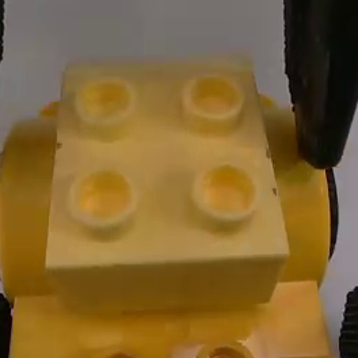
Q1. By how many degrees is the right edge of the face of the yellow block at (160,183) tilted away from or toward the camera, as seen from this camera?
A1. Toward by 1 degree.

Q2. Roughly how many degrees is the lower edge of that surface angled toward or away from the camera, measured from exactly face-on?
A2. Toward by 28 degrees.

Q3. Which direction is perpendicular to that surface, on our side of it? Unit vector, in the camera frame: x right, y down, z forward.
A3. [0.01, -0.47, -0.88]

